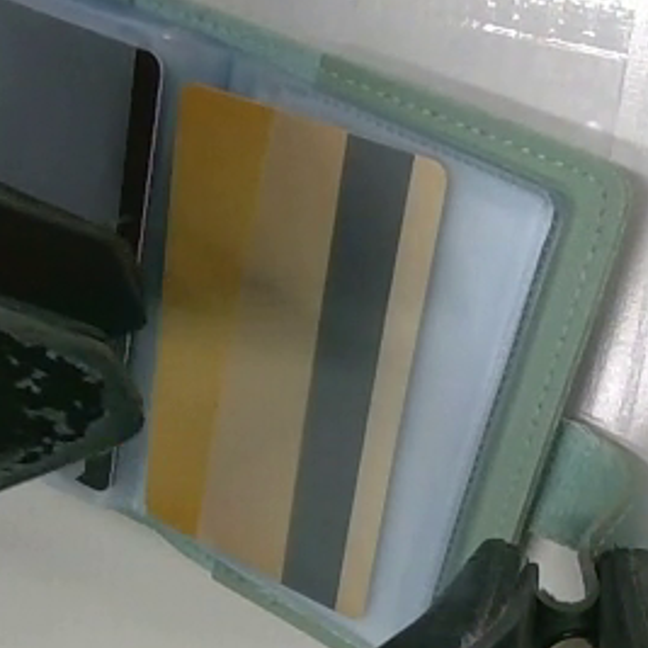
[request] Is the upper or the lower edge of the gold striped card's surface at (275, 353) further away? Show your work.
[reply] Normal (right, down, forward): (-0.55, 0.14, -0.82)
Result: lower
